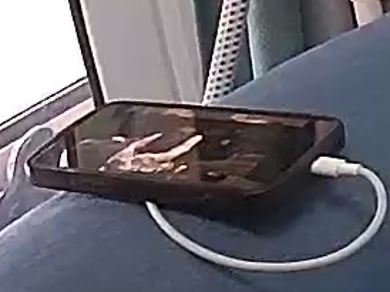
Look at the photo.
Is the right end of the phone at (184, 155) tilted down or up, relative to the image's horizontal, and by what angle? Up by 1°.
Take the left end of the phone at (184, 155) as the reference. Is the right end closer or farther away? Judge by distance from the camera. Closer.
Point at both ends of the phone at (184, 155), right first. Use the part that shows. (343, 154) and (29, 158)
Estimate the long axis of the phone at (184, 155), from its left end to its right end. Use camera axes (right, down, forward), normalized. [0.88, 0.01, -0.48]
